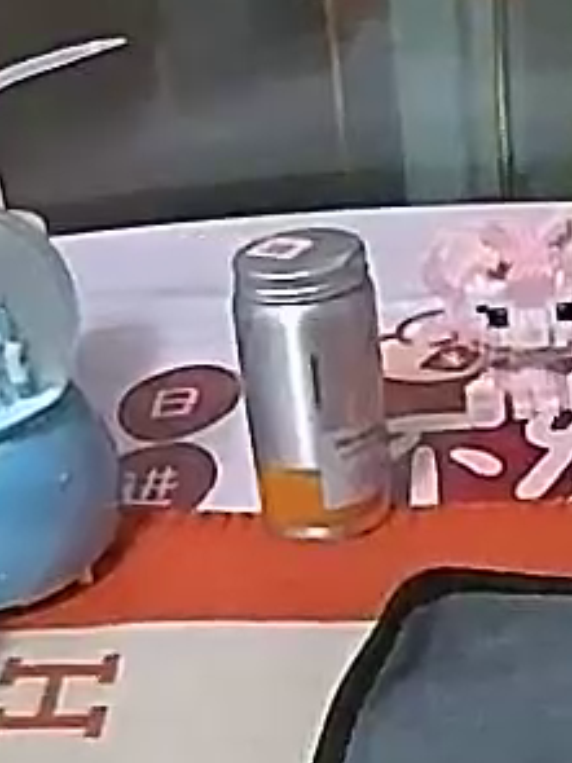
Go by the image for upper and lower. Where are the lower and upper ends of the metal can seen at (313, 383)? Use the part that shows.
(333, 539) and (294, 227)
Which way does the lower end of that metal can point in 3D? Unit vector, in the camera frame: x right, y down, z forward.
(0.13, 0.92, 0.37)
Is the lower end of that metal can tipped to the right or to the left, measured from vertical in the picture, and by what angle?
right by 7 deg
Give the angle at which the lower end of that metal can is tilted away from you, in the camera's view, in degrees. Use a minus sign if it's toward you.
22
